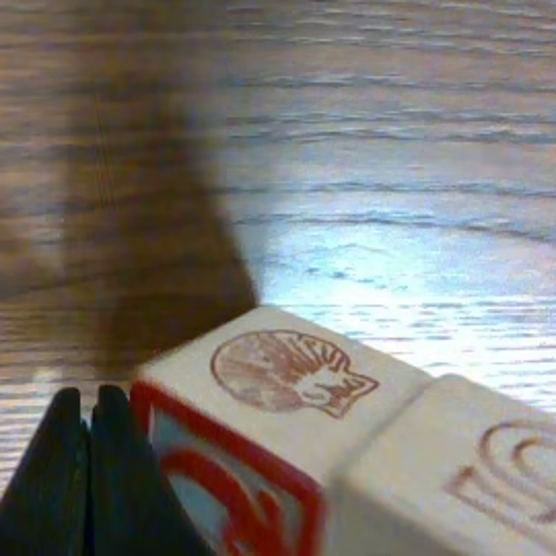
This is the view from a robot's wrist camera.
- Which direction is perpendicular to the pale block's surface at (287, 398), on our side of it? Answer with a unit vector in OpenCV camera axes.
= x=0.10, y=-0.89, z=-0.44
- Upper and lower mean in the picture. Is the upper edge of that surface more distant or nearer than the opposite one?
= More distant
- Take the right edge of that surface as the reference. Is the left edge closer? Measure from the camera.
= Yep
